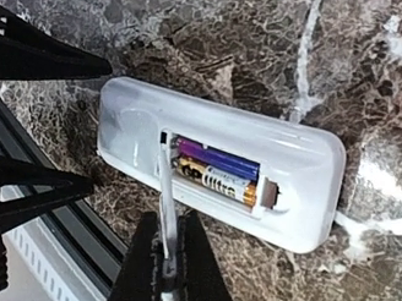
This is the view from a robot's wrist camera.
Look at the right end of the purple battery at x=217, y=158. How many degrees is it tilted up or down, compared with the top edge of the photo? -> Down by 20 degrees
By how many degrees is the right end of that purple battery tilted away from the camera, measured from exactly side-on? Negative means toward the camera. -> -35
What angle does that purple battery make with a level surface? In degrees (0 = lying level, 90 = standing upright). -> 2 degrees
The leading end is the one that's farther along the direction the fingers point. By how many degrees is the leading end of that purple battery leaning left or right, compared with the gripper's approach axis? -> Left by 46 degrees
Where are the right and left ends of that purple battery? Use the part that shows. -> x=259, y=173 and x=175, y=143
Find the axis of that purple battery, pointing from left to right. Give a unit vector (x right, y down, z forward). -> x=0.74, y=0.28, z=-0.61
